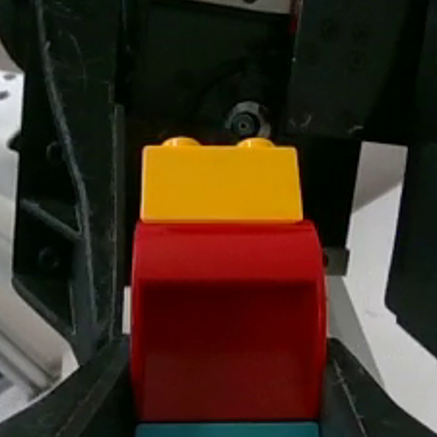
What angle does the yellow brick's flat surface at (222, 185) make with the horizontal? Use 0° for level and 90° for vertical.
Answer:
35°
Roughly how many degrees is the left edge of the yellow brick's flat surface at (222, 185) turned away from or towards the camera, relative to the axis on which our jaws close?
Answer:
2° towards the camera
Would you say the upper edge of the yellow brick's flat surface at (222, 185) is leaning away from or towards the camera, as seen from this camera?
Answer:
away from the camera
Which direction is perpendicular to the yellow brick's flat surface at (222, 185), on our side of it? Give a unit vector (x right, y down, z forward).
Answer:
(-0.01, -0.75, -0.66)
